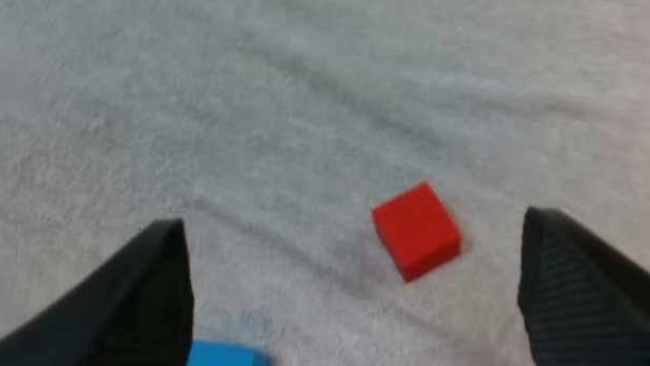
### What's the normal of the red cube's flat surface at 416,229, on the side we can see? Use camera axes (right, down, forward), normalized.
(-0.13, -0.37, -0.92)

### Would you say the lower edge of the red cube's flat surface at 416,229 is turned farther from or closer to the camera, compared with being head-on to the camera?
closer

